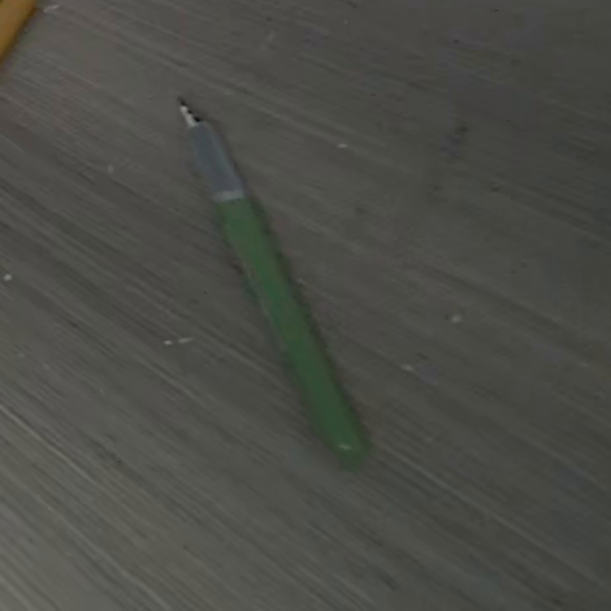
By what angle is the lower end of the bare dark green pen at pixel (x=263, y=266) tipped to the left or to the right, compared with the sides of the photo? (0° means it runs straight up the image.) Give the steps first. Ends: lower (x=357, y=464); upper (x=185, y=101)
Result: 25° right
